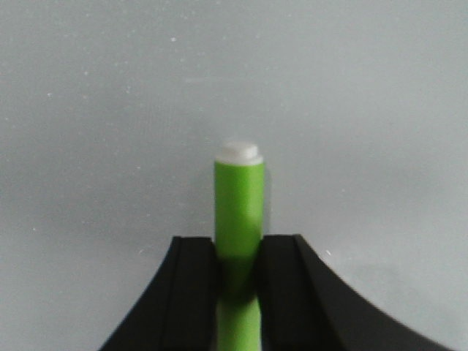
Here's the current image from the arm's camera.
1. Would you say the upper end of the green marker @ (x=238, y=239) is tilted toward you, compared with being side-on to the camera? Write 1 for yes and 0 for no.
1
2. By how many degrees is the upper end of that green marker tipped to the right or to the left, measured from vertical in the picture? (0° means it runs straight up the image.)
0 degrees
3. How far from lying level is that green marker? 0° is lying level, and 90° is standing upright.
5 degrees
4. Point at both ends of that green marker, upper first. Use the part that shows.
(x=238, y=142) and (x=239, y=350)
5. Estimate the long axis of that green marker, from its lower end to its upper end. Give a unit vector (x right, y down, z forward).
x=-0.01, y=-0.96, z=-0.29
